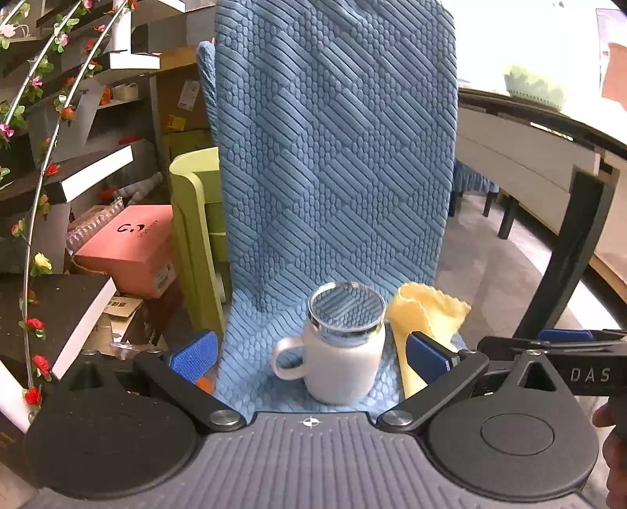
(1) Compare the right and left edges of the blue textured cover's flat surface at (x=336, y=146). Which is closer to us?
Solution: The left edge.
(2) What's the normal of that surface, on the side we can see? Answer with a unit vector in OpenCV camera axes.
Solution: x=0.07, y=0.41, z=-0.91
